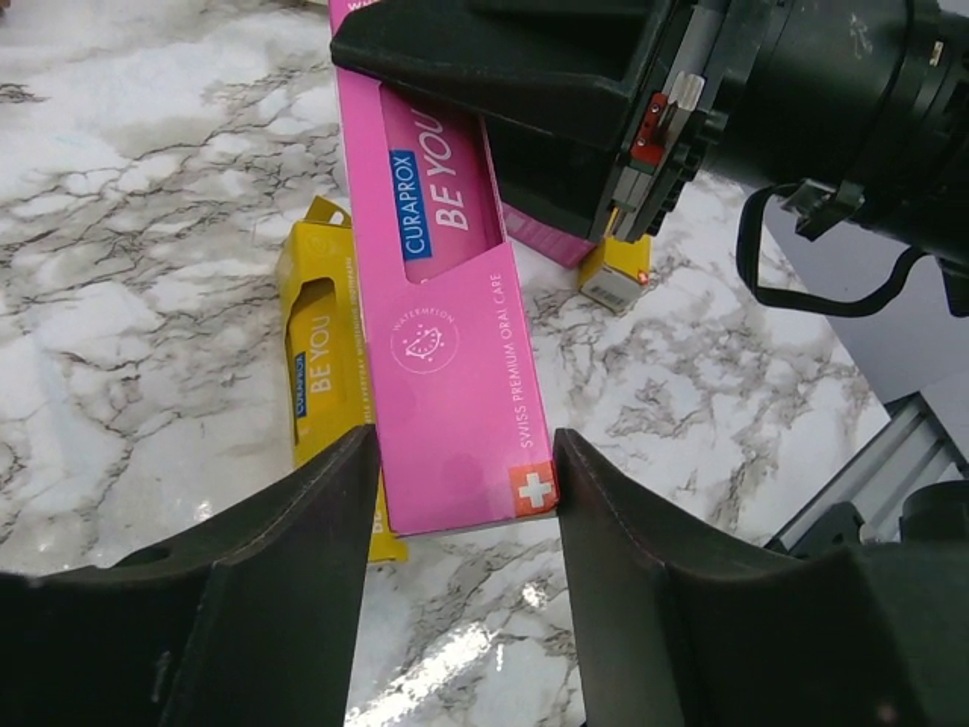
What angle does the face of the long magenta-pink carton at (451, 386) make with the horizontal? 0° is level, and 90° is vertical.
34 deg.

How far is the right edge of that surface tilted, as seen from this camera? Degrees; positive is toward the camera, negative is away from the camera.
8

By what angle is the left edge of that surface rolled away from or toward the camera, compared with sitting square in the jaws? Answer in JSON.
{"direction": "away", "degrees": 4}

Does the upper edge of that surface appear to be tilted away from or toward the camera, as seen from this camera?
Away.

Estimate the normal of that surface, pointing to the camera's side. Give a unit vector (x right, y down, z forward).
(-0.08, -0.33, -0.94)

